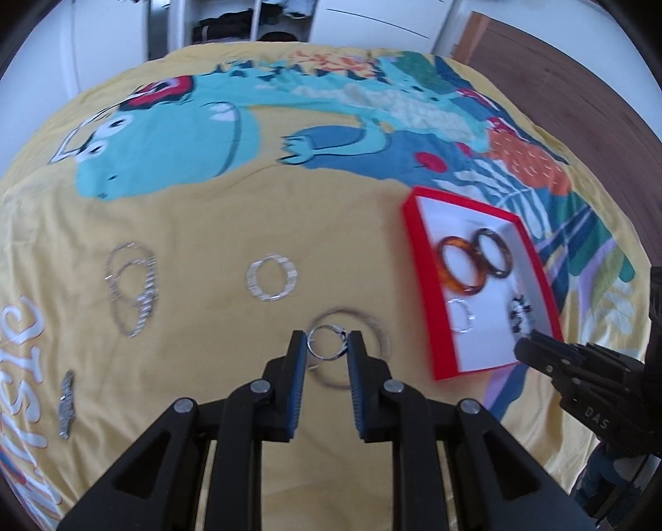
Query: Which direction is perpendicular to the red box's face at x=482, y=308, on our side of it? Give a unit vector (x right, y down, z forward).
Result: x=0.20, y=-0.47, z=-0.86
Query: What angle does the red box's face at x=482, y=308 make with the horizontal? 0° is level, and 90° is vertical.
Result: 1 degree
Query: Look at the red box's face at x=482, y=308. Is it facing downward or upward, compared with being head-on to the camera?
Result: up
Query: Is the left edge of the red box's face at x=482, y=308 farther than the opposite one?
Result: no
